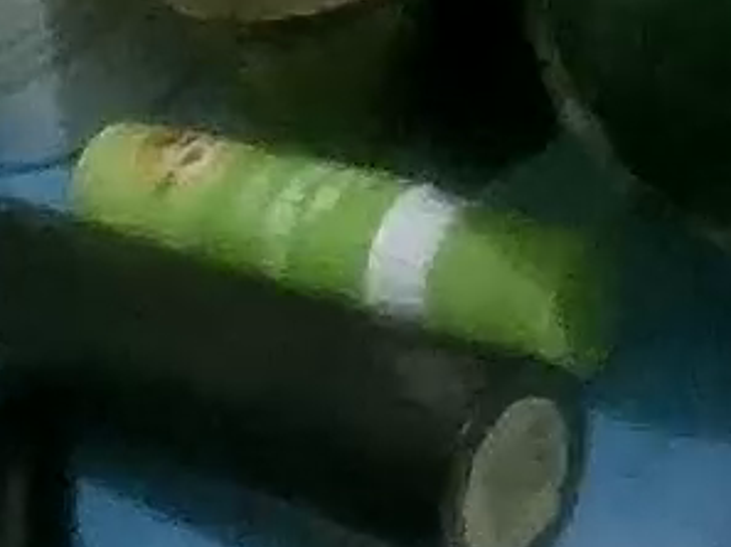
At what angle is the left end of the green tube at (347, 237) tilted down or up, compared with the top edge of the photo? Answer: up by 17°
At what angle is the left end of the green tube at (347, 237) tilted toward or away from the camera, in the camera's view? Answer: away by 38°
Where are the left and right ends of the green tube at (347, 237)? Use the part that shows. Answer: (78, 156) and (615, 320)
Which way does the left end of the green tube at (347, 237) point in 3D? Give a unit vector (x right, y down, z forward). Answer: (-0.77, -0.24, 0.59)
